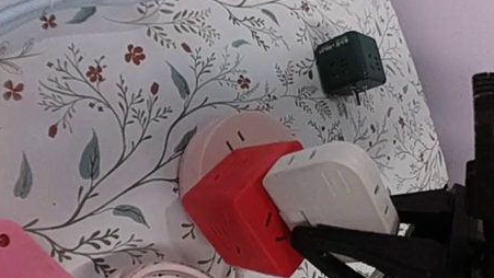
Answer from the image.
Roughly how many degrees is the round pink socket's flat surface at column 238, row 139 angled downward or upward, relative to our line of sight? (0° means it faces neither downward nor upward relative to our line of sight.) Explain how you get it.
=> Normal (right, down, forward): x=0.56, y=-0.20, z=-0.80
Result: Up by 13°.
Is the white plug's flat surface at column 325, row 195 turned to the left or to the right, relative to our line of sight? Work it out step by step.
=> Normal (right, down, forward): x=-0.51, y=0.47, z=-0.72
Result: Left.
